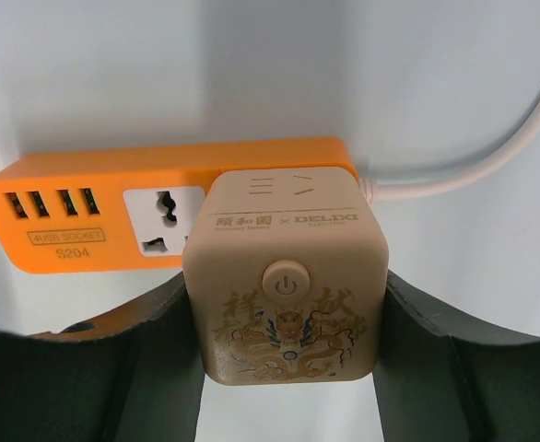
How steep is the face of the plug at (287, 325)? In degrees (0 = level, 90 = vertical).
14 degrees.
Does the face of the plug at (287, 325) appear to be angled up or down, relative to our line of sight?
Down.
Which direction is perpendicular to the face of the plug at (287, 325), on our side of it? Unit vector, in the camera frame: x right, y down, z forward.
(-0.02, 0.36, -0.93)
